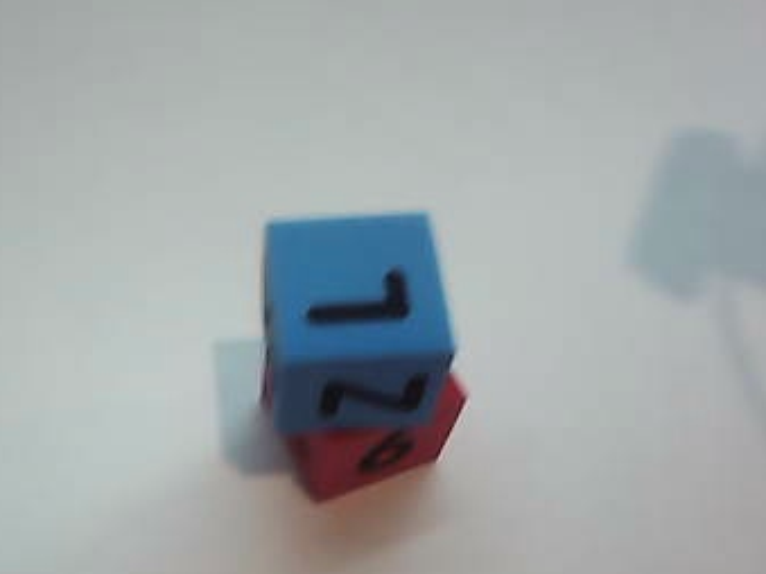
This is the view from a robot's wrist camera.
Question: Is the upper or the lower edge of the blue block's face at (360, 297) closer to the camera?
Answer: Lower

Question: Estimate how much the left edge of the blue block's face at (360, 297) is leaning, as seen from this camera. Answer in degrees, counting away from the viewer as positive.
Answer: -8

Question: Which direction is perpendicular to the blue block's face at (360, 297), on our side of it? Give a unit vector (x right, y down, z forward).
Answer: (0.14, -0.54, -0.83)

